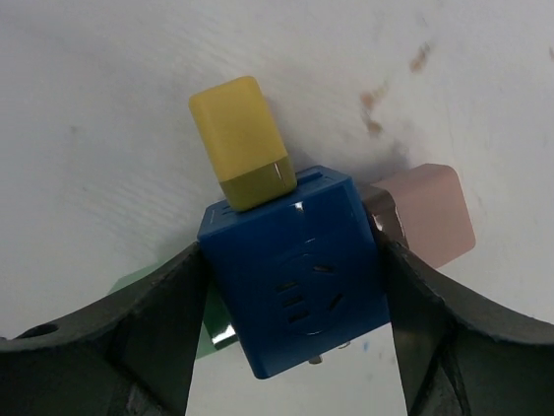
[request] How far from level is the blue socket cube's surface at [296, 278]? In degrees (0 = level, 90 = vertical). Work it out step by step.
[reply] Normal (right, down, forward): (0.09, 0.27, -0.96)
Up: (-0.02, 0.23, -0.97)
Result: 6 deg
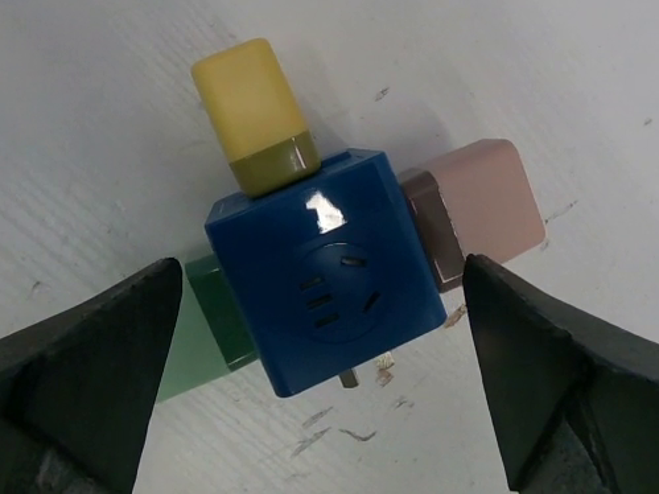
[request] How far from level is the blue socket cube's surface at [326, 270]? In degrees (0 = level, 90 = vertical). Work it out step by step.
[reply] Normal (right, down, forward): (0.16, 0.20, -0.97)
Up: (0.15, 0.19, -0.97)
Result: 1 deg
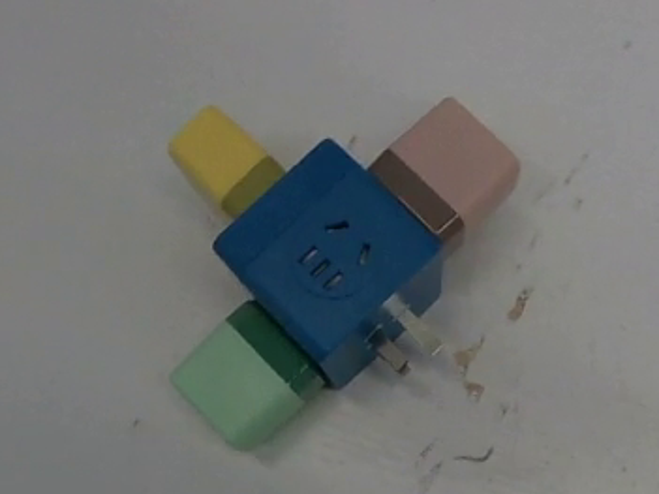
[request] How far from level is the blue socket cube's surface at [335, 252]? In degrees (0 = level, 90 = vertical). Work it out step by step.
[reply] Normal (right, down, forward): (-0.13, -0.34, -0.93)
Up: (-0.13, -0.36, -0.92)
Result: 1 deg
